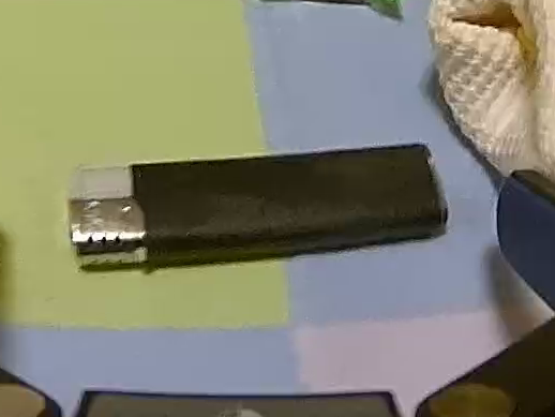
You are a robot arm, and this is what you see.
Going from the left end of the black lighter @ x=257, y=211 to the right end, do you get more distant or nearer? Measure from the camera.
More distant.
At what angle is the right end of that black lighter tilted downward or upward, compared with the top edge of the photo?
Up by 7°.
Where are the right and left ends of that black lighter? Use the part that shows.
x=444, y=185 and x=68, y=228
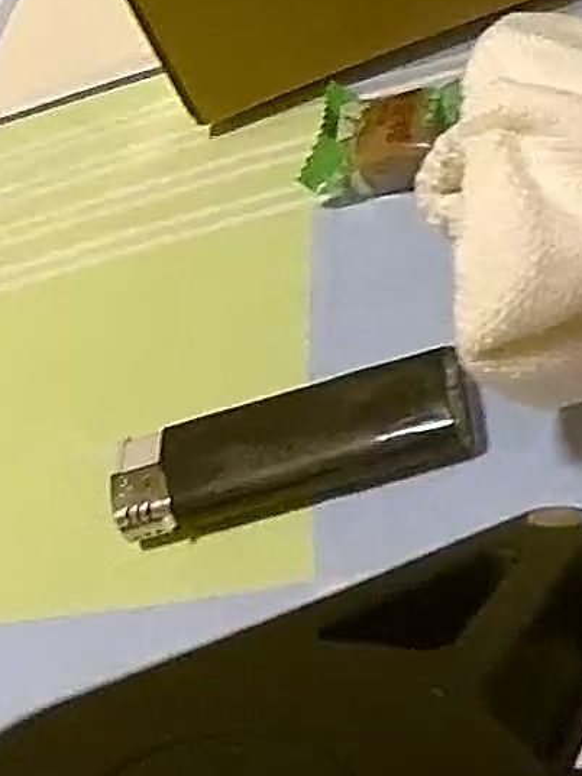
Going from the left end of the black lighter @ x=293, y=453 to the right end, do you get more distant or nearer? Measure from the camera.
Nearer.
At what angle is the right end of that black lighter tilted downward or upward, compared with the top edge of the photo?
Up by 17°.
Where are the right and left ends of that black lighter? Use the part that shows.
x=479, y=393 and x=109, y=510
